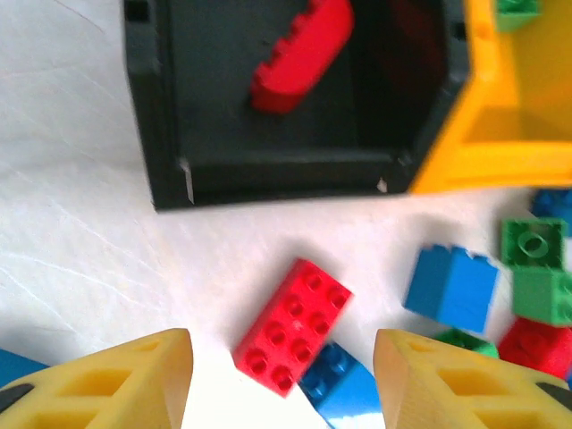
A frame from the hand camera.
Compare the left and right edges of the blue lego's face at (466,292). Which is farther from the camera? The right edge.
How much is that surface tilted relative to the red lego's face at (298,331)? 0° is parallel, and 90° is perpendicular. 0 degrees.
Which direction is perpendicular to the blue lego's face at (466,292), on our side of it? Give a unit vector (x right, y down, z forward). (0.24, -0.03, -0.97)
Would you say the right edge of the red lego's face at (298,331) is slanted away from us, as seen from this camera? Yes.
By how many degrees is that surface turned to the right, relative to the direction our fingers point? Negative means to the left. 15
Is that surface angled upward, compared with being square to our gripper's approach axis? Yes.
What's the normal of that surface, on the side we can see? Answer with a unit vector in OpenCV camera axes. (0.24, -0.04, -0.97)
